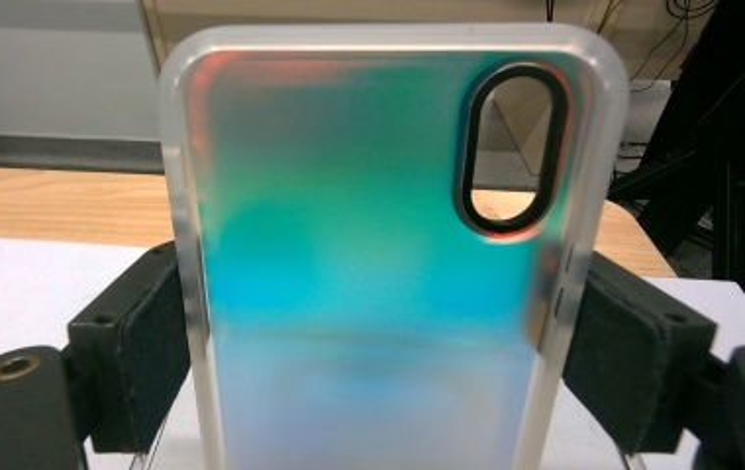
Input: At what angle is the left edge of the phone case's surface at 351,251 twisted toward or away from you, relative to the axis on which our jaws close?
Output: Away by 1°
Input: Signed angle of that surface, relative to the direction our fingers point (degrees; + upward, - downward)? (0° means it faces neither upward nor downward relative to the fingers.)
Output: -6
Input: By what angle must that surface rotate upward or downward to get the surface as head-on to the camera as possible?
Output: Turn it up by 25°
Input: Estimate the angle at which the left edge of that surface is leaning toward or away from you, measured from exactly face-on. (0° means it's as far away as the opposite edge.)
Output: Toward by 2°
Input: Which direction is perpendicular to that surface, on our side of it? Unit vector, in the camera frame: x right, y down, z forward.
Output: (0.08, 0.39, -0.92)
